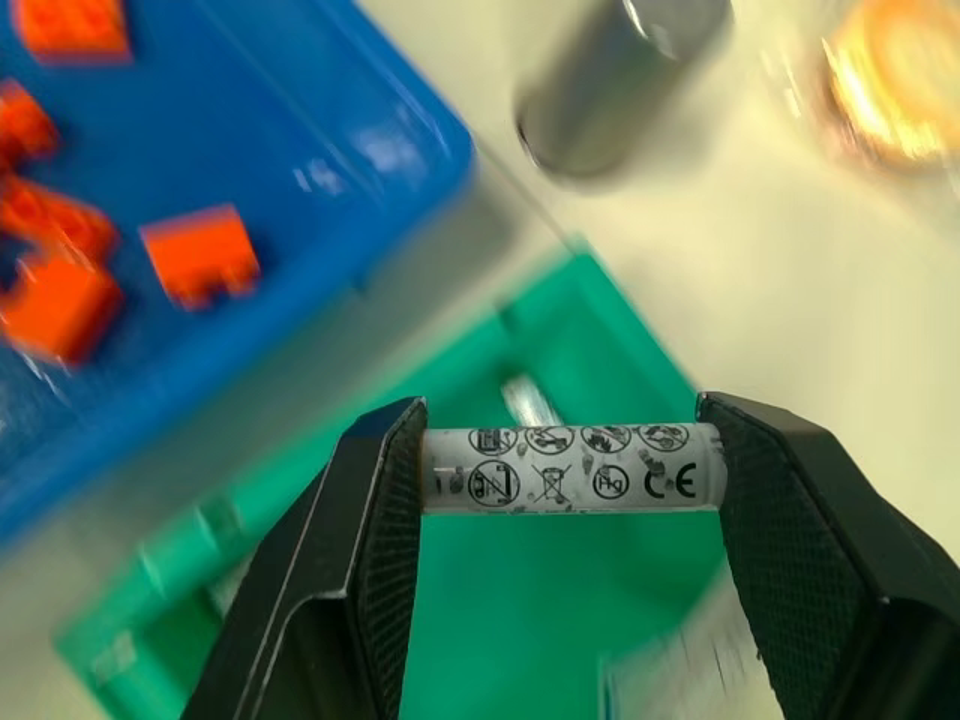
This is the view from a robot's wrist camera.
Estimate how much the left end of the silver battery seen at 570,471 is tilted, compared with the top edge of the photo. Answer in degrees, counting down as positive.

1

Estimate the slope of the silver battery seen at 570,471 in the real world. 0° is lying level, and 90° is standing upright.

21 degrees.

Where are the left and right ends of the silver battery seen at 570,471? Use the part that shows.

423,473 and 726,468

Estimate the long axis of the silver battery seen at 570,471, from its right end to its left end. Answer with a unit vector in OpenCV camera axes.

(-1.00, 0.02, 0.03)

